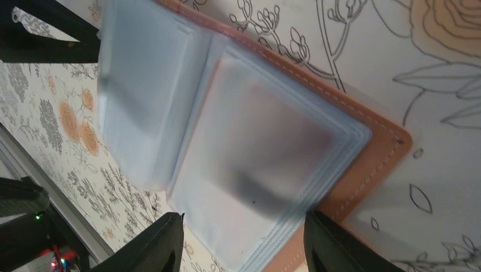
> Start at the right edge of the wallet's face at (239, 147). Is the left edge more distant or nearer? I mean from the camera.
more distant
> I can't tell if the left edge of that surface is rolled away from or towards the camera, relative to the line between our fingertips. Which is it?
away from the camera
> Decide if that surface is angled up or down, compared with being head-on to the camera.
down
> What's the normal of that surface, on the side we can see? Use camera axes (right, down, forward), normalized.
(-0.51, 0.25, -0.82)
